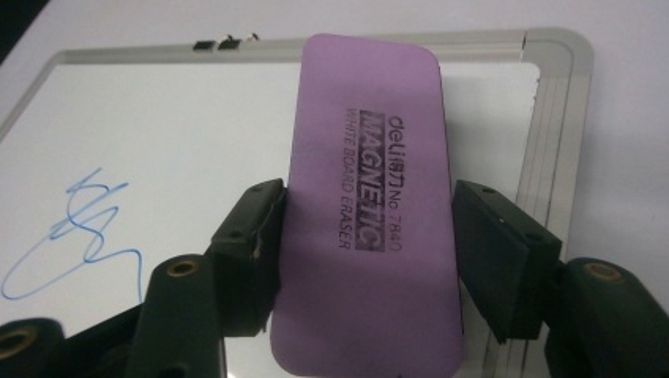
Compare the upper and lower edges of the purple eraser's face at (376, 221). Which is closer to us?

The lower edge

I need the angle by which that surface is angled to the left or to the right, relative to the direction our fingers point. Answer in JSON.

{"direction": "right", "degrees": 3}

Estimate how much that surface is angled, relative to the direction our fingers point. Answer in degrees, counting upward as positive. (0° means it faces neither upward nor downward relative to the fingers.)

37

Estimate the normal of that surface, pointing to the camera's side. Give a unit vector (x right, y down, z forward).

x=0.05, y=-0.33, z=-0.94

